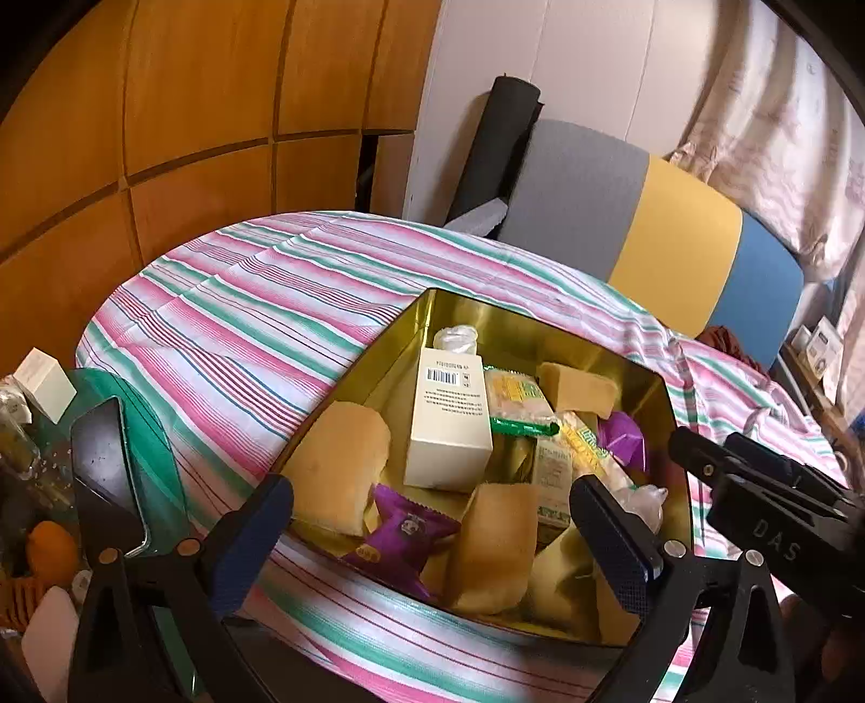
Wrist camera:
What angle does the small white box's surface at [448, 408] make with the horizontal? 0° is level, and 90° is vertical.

5°.

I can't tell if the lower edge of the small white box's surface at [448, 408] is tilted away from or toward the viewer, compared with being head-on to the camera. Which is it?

Toward.

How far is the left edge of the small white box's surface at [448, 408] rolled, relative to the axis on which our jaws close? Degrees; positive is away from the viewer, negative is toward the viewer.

-9

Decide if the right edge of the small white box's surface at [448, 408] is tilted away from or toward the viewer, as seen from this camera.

Away.

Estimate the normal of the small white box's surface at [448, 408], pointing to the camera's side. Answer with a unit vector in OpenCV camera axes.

x=0.17, y=-0.80, z=-0.57

